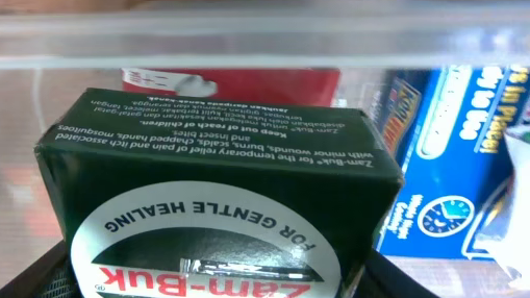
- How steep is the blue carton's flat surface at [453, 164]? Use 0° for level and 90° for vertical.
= 1 deg.
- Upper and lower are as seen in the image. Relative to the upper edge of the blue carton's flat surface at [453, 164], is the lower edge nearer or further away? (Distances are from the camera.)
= Further away.
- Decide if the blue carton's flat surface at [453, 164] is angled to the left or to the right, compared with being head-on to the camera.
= Right.
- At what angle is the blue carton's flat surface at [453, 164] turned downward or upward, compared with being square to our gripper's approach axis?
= 0 deg.
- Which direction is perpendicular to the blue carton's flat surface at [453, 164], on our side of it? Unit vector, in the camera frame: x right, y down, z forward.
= [0.08, 0.50, -0.86]
